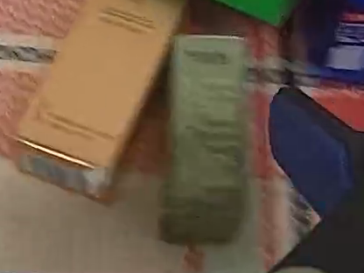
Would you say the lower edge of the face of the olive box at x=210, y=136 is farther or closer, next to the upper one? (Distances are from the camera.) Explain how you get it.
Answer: Normal (right, down, forward): (0.10, -0.48, -0.87)
Result: closer
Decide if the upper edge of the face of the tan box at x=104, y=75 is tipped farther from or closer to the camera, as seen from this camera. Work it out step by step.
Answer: Normal (right, down, forward): (0.13, -0.49, -0.86)
Result: farther
